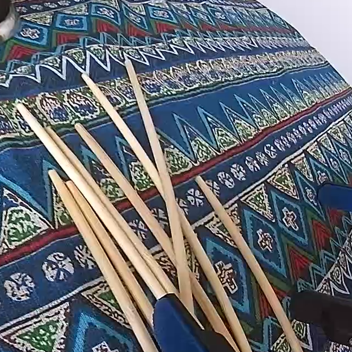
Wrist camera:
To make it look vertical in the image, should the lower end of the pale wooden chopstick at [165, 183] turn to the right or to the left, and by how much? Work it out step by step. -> Ends: lower [189, 311]; upper [126, 57]
Result: turn it to the left by 14 deg
